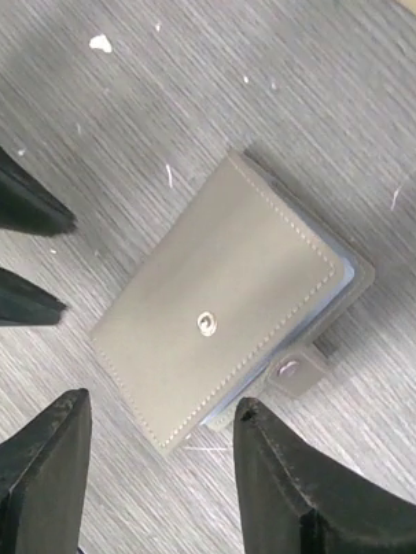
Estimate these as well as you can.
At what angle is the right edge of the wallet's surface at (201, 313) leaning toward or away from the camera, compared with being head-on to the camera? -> 39 degrees toward the camera
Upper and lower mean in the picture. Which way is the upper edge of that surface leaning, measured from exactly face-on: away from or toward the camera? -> Away from the camera
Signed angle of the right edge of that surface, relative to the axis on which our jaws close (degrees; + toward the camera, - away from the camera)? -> 41
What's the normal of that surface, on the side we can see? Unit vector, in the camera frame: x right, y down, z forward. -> [-0.60, -0.24, -0.76]
